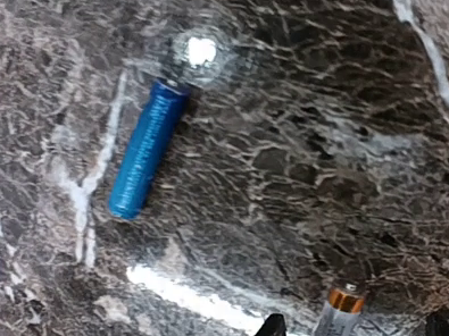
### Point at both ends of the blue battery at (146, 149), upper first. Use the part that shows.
(176, 82) and (119, 217)

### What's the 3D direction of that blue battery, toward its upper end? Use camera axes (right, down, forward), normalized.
x=0.43, y=-0.85, z=-0.30

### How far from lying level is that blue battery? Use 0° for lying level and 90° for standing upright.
0 degrees.

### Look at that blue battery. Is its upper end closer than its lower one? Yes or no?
Yes.

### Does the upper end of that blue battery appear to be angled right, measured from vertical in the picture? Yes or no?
Yes.

